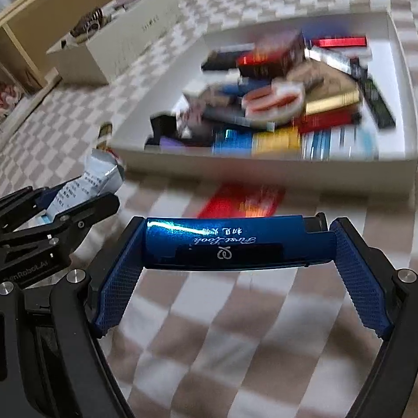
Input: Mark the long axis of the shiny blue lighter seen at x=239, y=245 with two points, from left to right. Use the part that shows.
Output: x=142, y=244 and x=335, y=236
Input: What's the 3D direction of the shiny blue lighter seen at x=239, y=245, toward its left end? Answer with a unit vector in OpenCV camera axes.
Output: [-1.00, 0.03, 0.09]
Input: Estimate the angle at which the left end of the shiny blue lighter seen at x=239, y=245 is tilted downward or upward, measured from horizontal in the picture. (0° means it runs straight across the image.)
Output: Down by 2 degrees
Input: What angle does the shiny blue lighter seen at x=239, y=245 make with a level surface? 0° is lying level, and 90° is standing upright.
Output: 17 degrees
